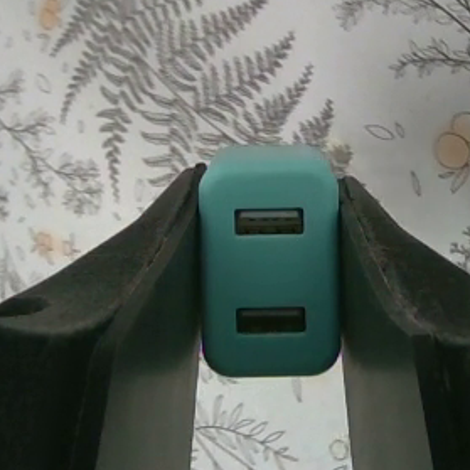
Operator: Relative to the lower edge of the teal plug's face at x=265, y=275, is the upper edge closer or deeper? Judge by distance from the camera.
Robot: closer
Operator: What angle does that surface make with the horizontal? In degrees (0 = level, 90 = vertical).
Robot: 36 degrees
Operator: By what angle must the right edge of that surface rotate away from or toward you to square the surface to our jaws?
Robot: turn it 2 degrees toward me
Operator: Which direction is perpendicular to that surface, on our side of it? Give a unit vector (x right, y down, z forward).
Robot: [-0.03, 0.20, -0.98]
